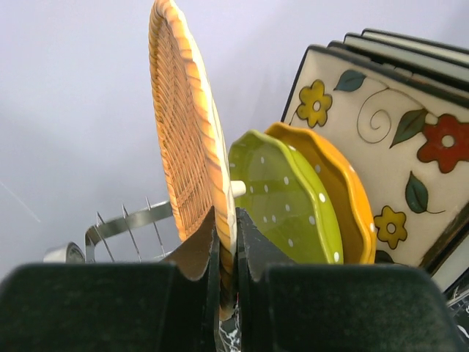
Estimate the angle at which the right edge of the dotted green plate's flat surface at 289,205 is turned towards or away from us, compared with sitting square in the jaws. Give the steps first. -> Normal (right, down, forward): [-0.94, 0.21, -0.25]
Line between the fingertips: [1.00, 0.01, 0.00]
Result: towards by 70°
